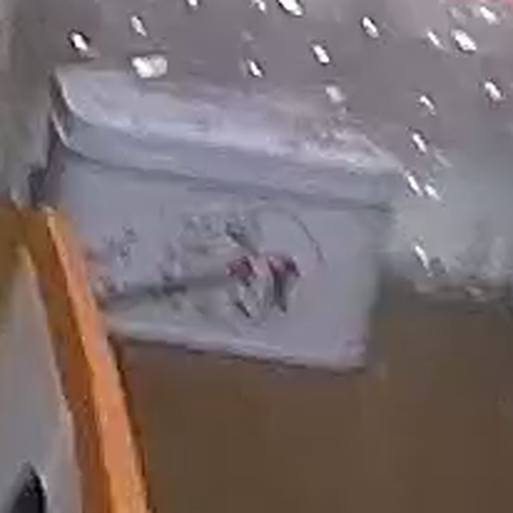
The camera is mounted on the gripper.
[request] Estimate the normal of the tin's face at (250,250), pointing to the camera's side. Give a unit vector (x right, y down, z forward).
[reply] (0.24, 0.27, -0.93)
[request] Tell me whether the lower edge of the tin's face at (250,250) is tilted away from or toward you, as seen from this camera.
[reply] Away.
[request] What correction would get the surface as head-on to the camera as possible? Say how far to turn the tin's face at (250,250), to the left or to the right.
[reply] Turn it left by 14°.
